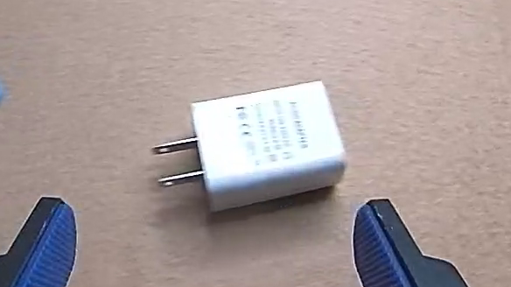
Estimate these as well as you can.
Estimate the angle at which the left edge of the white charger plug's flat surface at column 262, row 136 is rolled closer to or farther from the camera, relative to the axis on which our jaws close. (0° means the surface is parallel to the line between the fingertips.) Farther from the camera by 3°.
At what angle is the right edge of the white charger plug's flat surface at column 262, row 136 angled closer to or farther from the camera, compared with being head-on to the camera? Farther from the camera by 2°.
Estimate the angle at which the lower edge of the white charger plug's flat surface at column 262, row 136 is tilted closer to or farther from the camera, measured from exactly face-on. Closer to the camera by 25°.
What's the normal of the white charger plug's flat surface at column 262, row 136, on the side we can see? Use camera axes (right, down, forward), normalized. (0.02, -0.40, -0.92)
